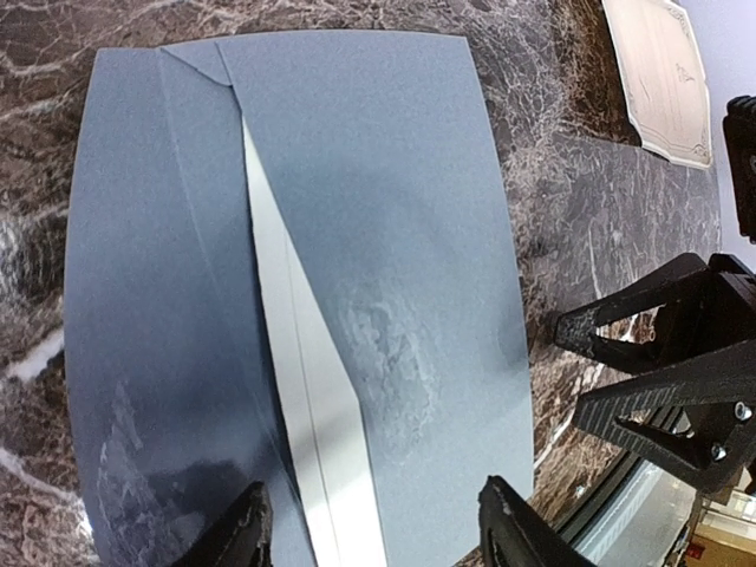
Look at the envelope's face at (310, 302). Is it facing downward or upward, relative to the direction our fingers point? upward
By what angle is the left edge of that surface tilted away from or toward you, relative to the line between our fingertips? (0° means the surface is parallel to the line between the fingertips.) 32° toward me
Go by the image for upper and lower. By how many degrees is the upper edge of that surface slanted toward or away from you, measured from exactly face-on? 7° toward me
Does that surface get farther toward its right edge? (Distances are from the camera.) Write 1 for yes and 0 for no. 1
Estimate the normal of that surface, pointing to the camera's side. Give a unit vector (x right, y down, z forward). x=0.55, y=0.06, z=-0.84
